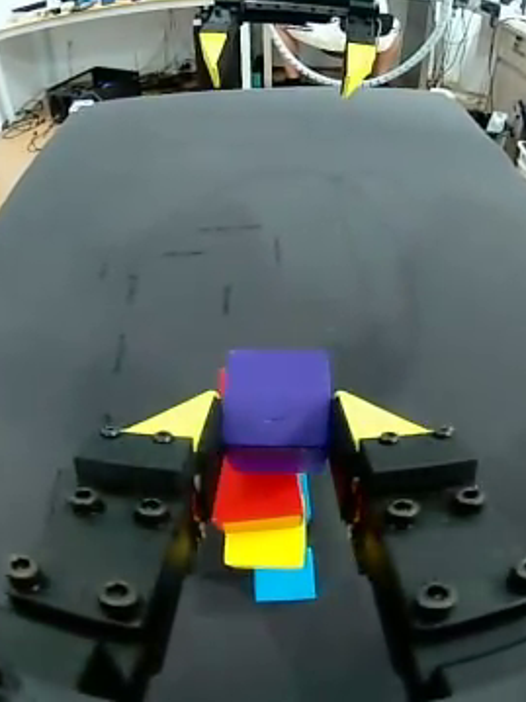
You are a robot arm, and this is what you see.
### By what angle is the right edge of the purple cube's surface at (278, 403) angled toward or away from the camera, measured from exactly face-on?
1 degree toward

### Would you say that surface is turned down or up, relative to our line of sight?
up

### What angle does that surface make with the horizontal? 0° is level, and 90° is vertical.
3 degrees

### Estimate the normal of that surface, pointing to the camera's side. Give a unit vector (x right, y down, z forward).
x=-0.04, y=-0.49, z=-0.87

